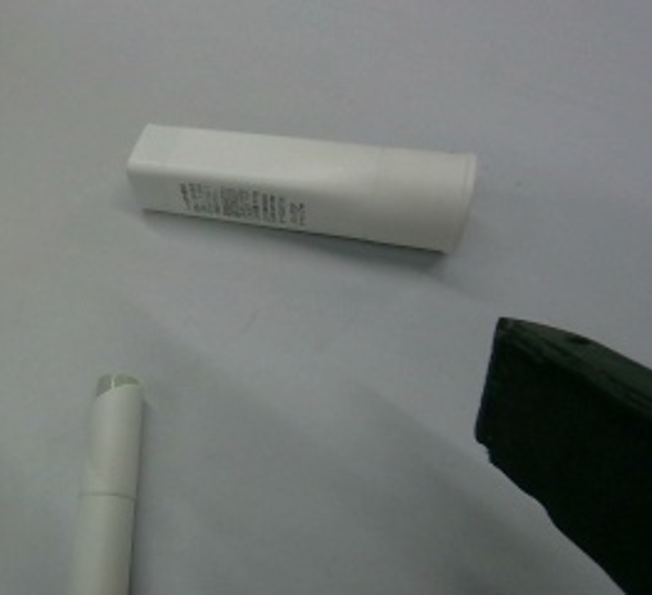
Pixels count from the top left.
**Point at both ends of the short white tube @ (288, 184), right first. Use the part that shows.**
(467, 206) and (127, 164)

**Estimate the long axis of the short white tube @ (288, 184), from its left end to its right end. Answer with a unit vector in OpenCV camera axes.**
(0.98, 0.20, -0.09)

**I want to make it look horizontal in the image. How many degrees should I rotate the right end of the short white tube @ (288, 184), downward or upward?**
turn it 7° up

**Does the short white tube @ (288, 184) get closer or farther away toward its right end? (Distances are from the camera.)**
closer

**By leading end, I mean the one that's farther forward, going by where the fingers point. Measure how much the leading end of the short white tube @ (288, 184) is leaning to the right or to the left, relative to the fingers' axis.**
65° left

